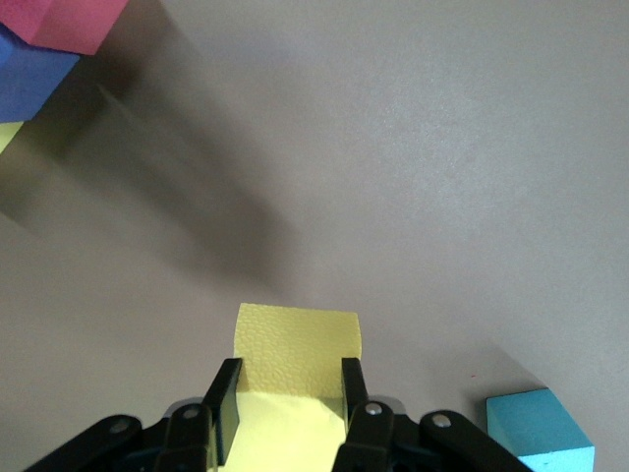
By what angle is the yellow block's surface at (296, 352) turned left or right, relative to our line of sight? 5° right
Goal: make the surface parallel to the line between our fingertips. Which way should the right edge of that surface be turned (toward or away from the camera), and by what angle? Turn it 6° toward the camera
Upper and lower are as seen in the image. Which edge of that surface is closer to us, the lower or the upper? The lower edge
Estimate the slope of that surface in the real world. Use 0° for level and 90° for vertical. 80°
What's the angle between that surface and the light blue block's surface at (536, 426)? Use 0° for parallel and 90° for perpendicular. 20°
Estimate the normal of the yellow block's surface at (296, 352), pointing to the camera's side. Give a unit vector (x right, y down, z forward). x=0.10, y=-0.85, z=-0.51
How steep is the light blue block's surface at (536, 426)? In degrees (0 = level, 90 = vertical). 88°
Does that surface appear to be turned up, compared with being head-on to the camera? Yes
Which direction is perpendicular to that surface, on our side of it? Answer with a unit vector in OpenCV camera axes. x=-0.22, y=-0.89, z=-0.39
